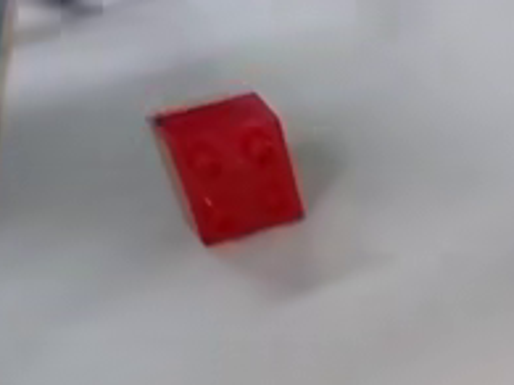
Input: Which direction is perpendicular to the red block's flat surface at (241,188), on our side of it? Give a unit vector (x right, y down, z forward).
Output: x=0.21, y=0.39, z=-0.90
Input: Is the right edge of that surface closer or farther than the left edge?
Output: farther
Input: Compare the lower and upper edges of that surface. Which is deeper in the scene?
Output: lower
